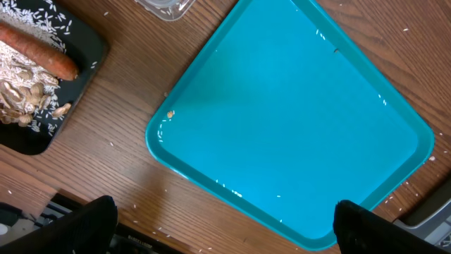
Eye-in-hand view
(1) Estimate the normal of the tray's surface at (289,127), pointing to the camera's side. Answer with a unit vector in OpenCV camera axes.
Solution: x=0.11, y=0.34, z=-0.93
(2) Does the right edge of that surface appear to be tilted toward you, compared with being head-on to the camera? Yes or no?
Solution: No
